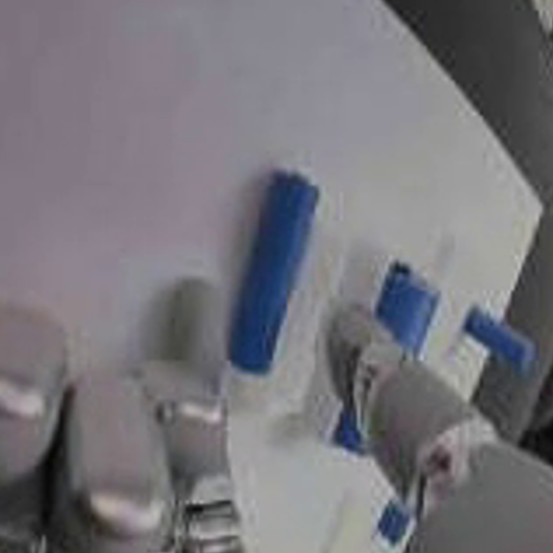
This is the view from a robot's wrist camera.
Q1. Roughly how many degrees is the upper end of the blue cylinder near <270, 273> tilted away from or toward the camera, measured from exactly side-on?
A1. Toward by 8 degrees

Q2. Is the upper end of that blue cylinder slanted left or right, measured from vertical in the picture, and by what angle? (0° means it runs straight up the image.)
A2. Right by 16 degrees

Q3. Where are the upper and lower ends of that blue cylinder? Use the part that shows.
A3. <298, 176> and <243, 370>

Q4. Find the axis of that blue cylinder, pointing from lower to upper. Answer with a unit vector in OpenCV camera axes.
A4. x=0.33, y=-0.93, z=-0.14

